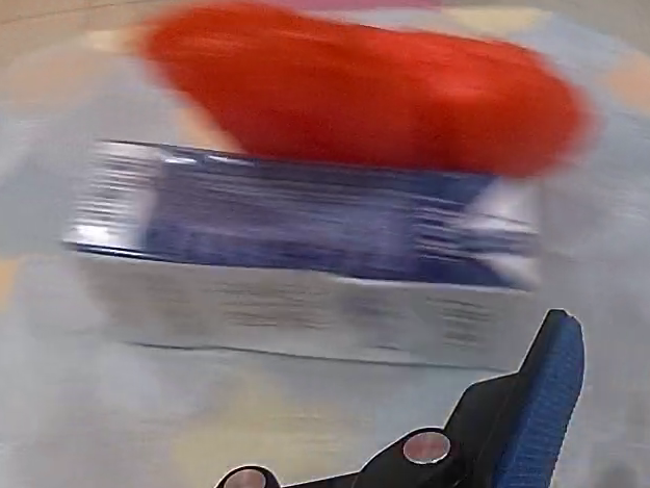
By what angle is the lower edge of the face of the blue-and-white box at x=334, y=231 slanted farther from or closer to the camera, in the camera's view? 23 degrees closer
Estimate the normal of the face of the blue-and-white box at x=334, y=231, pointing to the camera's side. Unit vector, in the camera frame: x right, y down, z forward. (-0.09, -0.38, -0.92)
